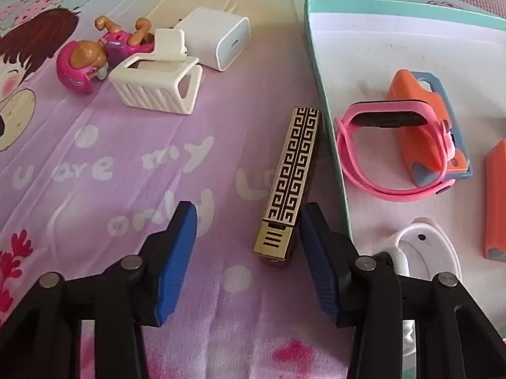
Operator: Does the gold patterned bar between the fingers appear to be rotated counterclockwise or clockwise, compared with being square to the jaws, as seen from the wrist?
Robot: CW
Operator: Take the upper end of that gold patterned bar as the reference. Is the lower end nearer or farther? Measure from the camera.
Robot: nearer
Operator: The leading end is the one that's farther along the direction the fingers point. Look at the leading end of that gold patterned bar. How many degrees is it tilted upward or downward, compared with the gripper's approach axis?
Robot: 45 deg up
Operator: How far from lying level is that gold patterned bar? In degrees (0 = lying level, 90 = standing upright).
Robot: 0 deg
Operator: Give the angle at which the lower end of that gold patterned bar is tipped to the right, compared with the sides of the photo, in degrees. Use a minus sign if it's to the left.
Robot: -14
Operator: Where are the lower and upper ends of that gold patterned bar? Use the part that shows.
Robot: column 268, row 262 and column 307, row 106
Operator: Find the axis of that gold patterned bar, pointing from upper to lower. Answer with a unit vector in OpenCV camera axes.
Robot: x=-0.28, y=0.90, z=-0.33
